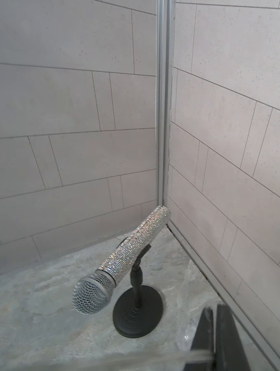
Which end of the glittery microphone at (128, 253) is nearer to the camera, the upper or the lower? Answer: lower
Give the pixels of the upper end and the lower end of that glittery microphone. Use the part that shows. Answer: (167, 208) and (77, 311)
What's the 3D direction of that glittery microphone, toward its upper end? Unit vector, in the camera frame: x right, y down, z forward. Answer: [0.57, -0.44, 0.69]
